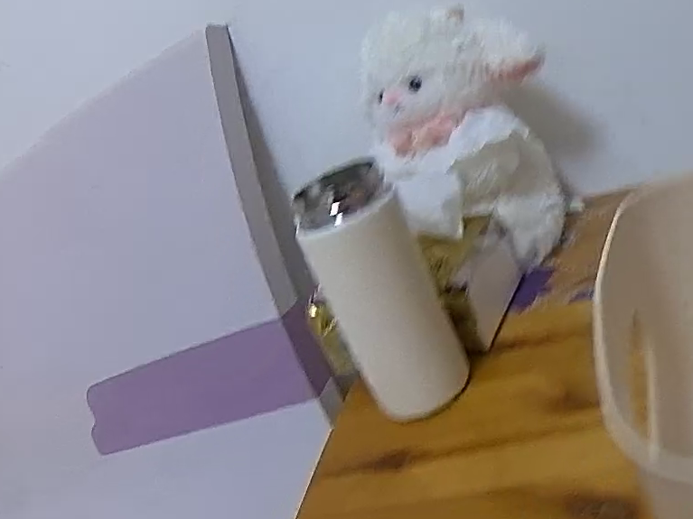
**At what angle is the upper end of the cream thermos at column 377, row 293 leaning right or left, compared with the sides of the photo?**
left by 25 deg

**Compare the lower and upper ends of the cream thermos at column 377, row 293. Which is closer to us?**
the upper end

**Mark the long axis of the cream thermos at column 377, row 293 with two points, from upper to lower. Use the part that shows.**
column 324, row 172 and column 437, row 411

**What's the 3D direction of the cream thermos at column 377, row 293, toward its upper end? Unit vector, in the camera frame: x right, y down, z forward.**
x=-0.42, y=-0.85, z=-0.32

